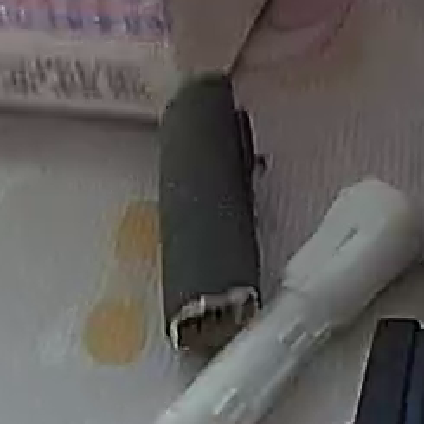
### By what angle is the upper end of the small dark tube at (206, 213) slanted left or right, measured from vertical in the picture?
1° left

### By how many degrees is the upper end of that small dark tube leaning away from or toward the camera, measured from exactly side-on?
42° away

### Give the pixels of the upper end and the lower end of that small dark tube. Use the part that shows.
(205, 73) and (211, 353)

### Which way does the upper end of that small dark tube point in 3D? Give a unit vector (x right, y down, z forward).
x=-0.01, y=-0.75, z=0.66

